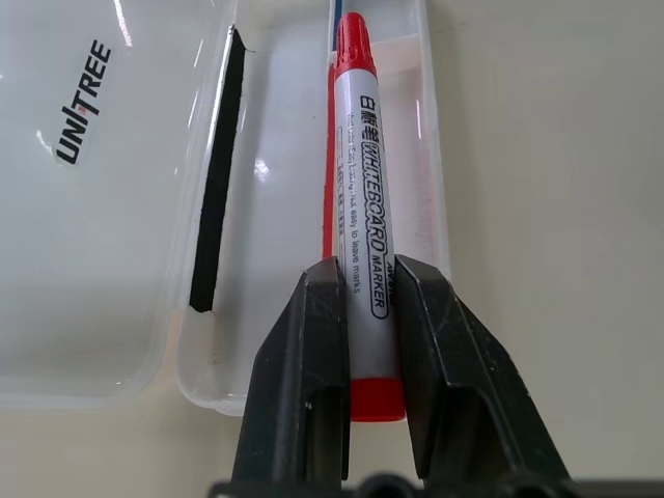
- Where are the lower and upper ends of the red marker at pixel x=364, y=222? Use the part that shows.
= x=379, y=421 and x=348, y=12
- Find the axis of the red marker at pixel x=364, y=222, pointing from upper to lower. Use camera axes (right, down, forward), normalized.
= (0.03, 0.87, -0.49)
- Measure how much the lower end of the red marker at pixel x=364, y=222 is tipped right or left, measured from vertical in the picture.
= 4 degrees right
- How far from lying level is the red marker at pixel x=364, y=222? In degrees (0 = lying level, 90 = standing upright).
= 6 degrees
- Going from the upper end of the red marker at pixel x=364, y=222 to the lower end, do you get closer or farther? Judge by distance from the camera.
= closer
